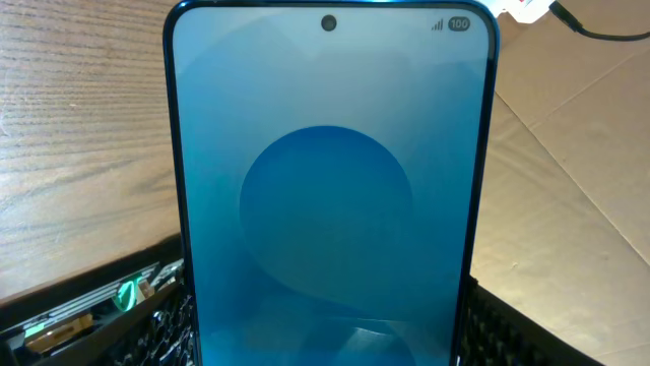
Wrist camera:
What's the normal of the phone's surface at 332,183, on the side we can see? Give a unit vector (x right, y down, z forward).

(-0.03, 0.23, -0.97)

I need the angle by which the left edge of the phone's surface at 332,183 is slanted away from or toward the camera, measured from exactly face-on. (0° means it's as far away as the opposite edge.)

0°

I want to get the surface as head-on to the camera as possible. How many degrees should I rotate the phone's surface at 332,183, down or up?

turn it up by 13°

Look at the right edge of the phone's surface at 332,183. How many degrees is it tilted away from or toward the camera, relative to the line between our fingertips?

toward by 1°

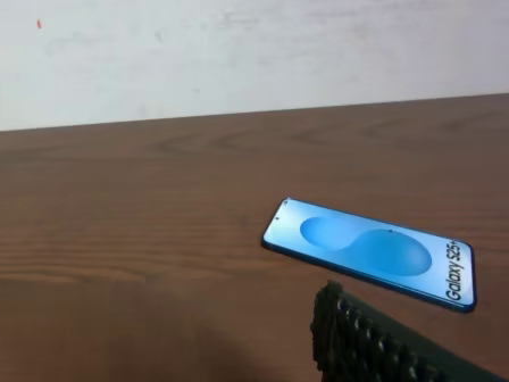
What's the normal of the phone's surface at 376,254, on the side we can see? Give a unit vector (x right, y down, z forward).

(0.03, -0.78, -0.62)

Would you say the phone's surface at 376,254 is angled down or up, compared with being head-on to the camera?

up

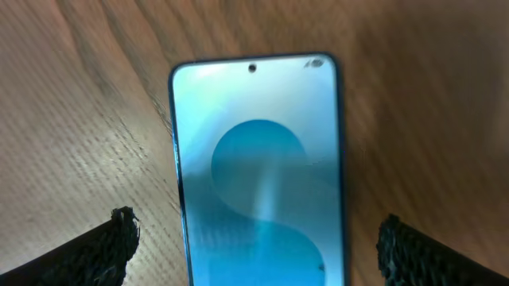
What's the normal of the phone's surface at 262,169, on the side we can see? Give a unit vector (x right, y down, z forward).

(0.02, 0.10, -0.99)

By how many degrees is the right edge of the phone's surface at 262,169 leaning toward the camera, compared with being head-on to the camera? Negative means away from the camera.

-3

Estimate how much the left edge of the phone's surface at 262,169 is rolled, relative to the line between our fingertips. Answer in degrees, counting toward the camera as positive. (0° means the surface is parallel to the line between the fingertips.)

1

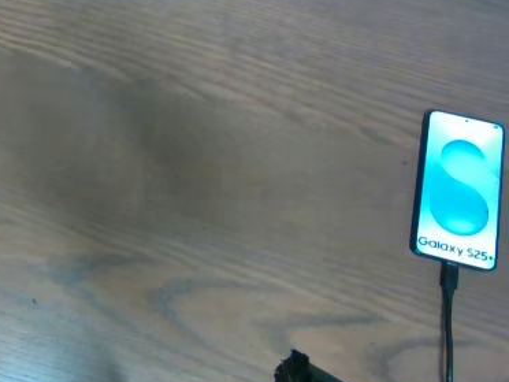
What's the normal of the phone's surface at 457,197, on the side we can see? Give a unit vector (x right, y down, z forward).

(0.33, -0.31, -0.89)

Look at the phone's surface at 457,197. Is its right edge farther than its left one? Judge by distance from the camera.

yes

